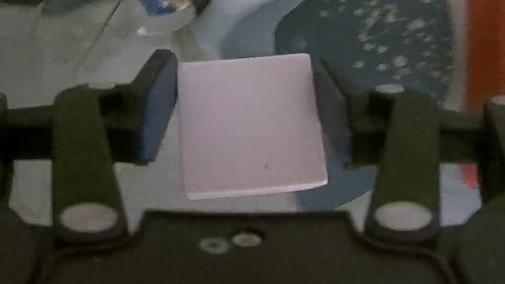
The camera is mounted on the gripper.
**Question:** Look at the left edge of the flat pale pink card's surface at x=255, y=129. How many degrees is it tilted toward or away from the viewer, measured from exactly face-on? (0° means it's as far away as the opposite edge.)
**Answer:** 5° away

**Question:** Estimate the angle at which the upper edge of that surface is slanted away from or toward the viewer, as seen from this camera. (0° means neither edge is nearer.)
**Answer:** 16° away

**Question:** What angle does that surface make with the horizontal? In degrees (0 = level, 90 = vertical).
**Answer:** 9°

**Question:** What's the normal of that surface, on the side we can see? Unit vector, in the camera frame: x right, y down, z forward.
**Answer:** (-0.08, -0.25, -0.97)

